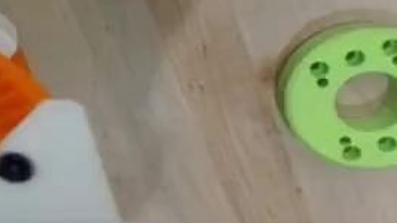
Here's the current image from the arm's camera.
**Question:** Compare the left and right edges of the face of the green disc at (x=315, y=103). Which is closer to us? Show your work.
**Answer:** Normal (right, down, forward): [0.18, 0.36, -0.92]
Result: left

